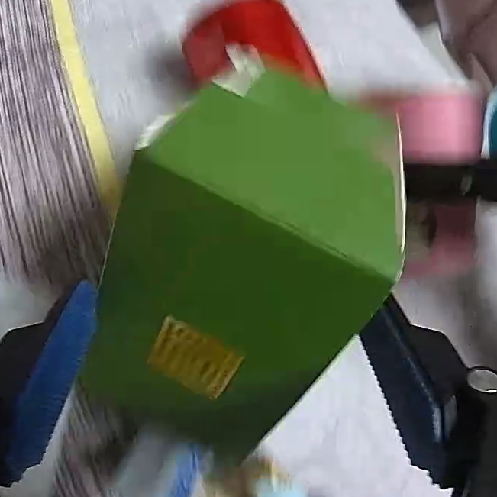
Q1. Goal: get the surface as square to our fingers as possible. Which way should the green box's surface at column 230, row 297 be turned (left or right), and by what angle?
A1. Turn it 18° right.

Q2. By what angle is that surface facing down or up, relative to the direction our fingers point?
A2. 12° down.

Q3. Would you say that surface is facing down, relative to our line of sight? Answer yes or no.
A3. Yes.

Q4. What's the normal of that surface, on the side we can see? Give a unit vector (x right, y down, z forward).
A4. (-0.26, 0.58, -0.78)

